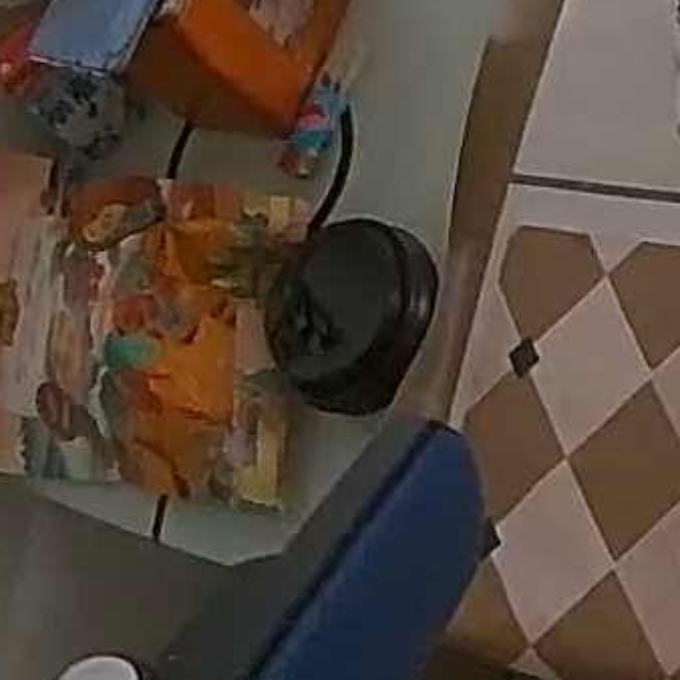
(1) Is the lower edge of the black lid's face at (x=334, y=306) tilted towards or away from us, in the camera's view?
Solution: towards us
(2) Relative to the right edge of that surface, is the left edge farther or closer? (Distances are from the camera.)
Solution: farther
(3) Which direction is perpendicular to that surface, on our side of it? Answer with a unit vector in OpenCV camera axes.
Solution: x=-0.60, y=-0.38, z=-0.71
